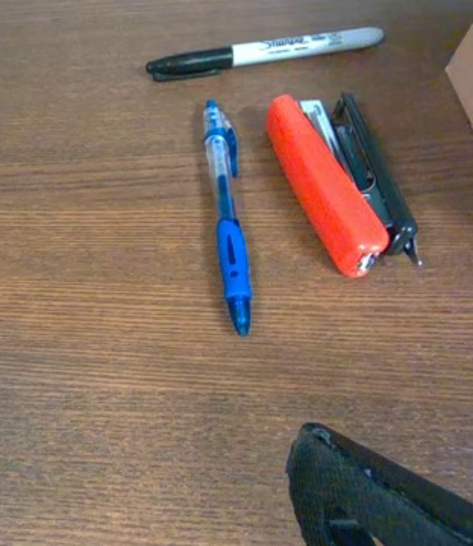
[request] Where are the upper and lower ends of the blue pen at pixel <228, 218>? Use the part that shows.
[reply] <214, 98> and <242, 335>
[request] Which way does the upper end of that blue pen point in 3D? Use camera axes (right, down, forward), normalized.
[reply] x=-0.09, y=-0.83, z=0.55
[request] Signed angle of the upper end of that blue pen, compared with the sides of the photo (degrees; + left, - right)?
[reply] 7
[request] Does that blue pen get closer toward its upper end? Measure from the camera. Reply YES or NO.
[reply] NO
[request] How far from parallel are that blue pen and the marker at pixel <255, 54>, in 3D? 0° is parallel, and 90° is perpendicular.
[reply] 82°.
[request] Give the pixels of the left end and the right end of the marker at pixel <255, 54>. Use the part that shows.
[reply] <146, 72> and <383, 32>
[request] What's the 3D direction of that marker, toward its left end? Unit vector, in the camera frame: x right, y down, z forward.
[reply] x=-0.97, y=0.13, z=-0.23
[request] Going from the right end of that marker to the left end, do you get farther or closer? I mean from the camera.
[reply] Closer.
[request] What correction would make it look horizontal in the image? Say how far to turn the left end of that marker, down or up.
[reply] Turn it 10° up.
